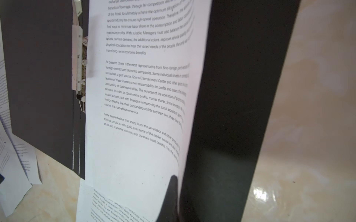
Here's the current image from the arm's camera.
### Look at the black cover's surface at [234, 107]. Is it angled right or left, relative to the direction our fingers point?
left

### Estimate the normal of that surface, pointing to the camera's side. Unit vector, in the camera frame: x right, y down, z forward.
[-0.35, 0.11, -0.93]

